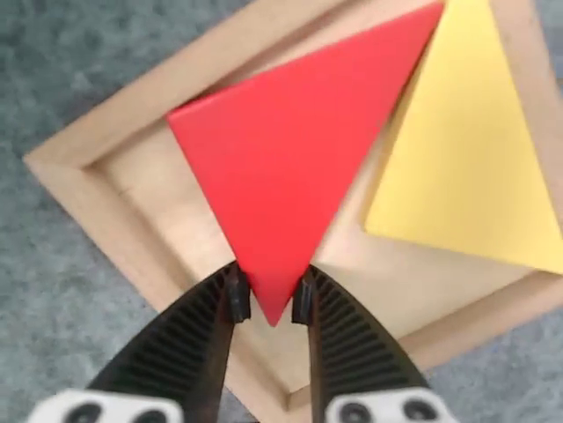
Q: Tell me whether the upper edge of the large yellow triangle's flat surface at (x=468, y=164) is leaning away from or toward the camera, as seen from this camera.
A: Toward
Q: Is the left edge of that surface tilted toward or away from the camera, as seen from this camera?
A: Toward
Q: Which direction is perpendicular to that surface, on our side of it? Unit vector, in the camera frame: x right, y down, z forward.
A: [0.08, 0.37, -0.93]
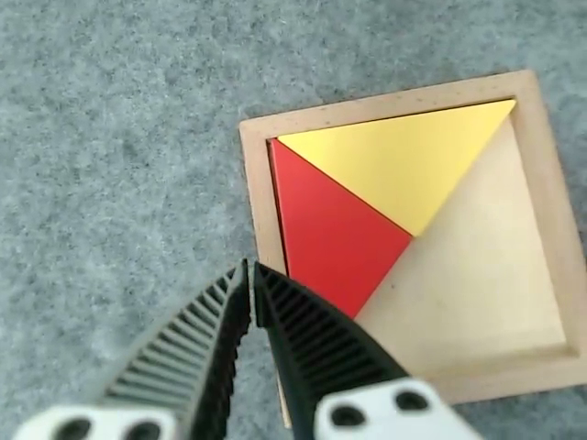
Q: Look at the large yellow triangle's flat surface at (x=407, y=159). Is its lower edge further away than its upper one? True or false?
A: False
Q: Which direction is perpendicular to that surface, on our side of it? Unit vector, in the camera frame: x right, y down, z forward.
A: [-0.05, -0.15, -0.99]
